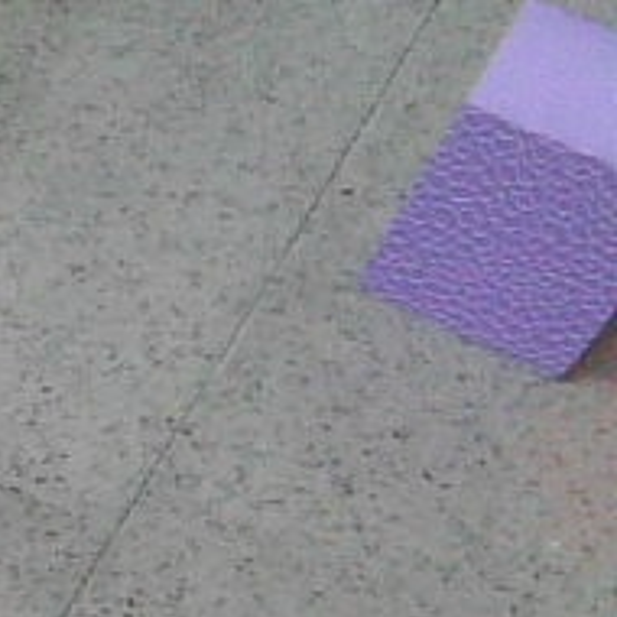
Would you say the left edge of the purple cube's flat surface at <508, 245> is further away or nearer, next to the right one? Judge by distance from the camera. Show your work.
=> Normal (right, down, forward): x=-0.32, y=0.49, z=-0.81
Result: further away
